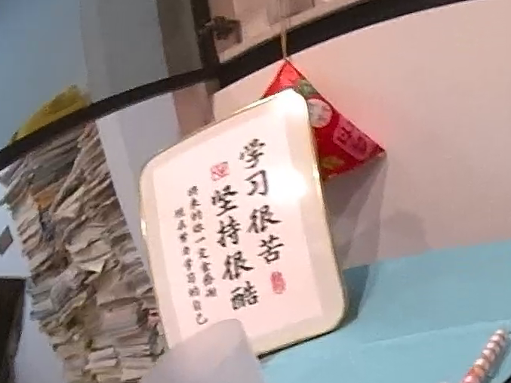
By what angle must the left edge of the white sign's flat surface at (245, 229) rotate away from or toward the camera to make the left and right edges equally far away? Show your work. Normal (right, down, forward): (-0.39, -0.24, -0.89)
Result: Turn it 24 degrees toward the camera.
